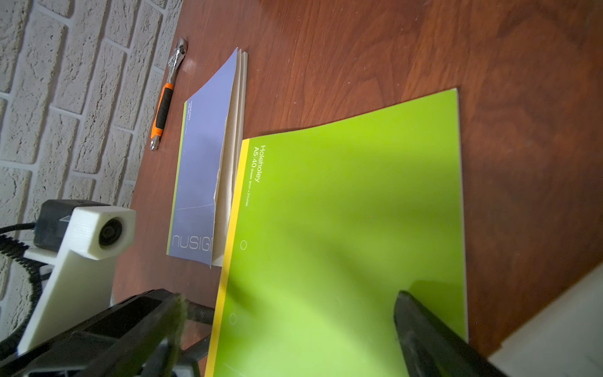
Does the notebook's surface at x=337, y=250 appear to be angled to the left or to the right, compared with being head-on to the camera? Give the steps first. Normal (right, down, forward): (-0.60, -0.18, -0.78)
Result: left
